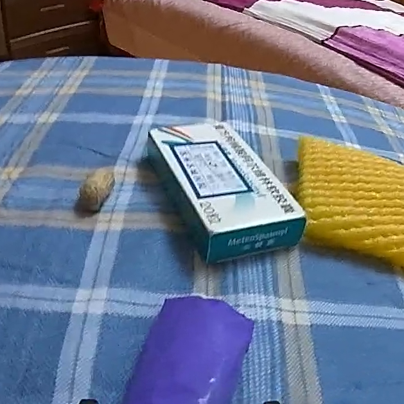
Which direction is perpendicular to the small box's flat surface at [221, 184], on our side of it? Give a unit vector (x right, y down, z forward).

x=0.11, y=-0.77, z=-0.63

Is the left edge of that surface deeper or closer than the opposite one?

closer

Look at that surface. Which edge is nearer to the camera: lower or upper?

lower

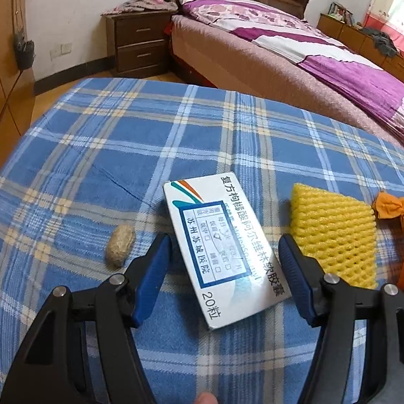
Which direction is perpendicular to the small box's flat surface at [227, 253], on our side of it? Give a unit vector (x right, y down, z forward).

x=0.09, y=-0.55, z=-0.83

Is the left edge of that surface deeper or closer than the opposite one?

closer

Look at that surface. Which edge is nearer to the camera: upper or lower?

lower

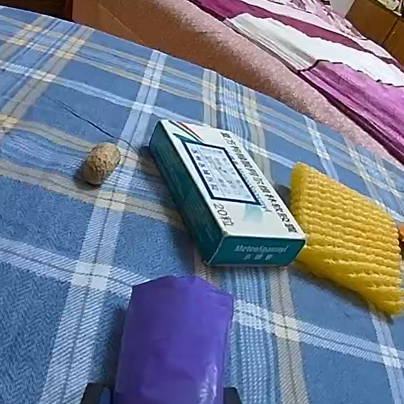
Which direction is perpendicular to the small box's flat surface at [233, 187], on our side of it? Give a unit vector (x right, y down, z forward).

x=0.40, y=-0.74, z=-0.54

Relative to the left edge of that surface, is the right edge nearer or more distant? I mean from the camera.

more distant

